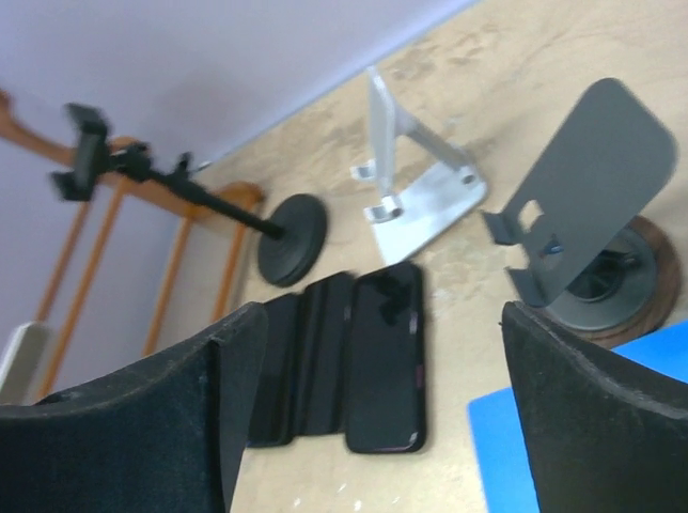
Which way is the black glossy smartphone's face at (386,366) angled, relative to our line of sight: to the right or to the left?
Left.

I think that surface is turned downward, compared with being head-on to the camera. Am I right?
No.

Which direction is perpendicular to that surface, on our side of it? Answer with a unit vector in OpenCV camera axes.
(-0.71, -0.35, -0.61)

